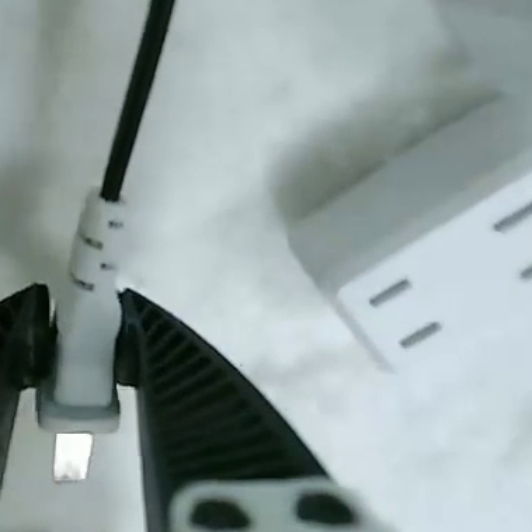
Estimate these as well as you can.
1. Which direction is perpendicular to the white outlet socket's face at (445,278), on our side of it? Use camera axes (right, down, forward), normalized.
x=0.23, y=0.52, z=-0.82
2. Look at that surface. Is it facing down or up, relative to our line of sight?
Down
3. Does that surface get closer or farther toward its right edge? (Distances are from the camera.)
Farther
